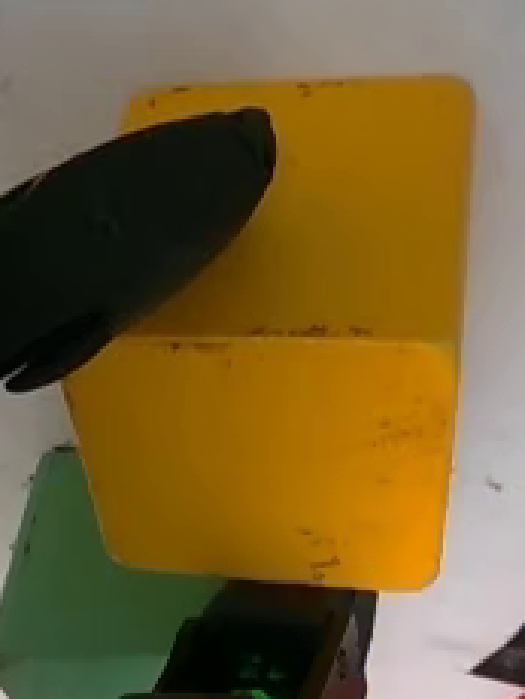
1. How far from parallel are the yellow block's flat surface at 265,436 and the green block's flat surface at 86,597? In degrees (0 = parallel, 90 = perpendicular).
82°
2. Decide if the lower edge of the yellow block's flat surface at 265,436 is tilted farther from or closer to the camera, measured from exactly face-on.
Farther from the camera
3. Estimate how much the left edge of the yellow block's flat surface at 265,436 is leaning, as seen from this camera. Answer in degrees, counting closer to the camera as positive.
-12
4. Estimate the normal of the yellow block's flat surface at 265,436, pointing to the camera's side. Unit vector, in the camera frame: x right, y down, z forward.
(-0.15, 0.64, -0.76)
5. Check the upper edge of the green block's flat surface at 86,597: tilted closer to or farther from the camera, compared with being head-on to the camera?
Farther from the camera
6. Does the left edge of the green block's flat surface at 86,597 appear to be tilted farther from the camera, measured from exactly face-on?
Yep
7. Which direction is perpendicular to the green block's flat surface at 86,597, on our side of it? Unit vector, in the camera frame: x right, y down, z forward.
(-0.39, -0.64, -0.66)
